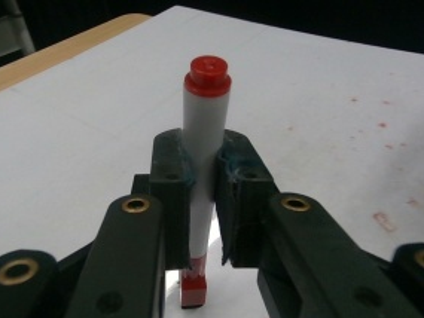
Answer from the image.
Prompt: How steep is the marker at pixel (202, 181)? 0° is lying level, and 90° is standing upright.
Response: 77°.

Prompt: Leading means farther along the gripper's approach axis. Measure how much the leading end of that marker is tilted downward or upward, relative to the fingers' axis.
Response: 75° down.

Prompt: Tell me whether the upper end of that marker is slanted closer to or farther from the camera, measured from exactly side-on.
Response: Closer.

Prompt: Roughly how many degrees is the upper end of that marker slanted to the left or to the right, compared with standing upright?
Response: 2° right.

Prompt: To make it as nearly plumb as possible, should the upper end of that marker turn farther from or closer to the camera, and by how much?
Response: Turn it 13° closer to the camera.

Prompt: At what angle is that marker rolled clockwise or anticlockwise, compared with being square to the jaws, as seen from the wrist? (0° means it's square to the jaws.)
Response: 0°.

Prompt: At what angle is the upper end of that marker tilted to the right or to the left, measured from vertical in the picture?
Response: 3° right.

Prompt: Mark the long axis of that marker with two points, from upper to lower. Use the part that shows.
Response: (208, 55) and (196, 308)

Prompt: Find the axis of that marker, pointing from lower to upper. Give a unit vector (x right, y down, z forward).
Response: [0.05, -0.88, -0.48]

